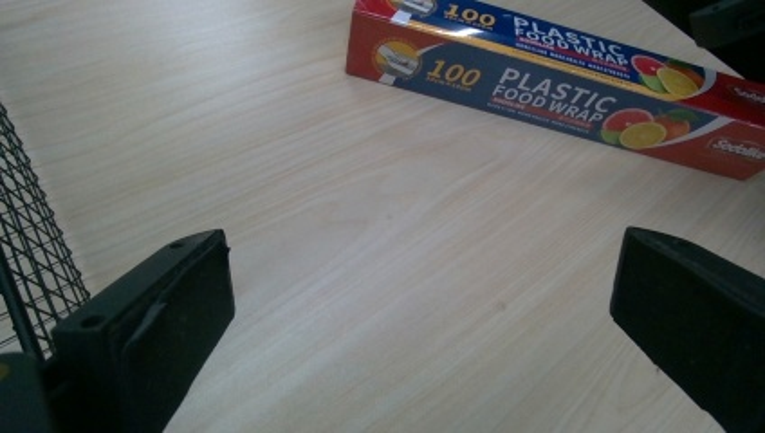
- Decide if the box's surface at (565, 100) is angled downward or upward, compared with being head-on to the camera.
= down
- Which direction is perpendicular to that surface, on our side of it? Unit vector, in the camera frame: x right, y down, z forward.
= x=-0.16, y=0.80, z=-0.58
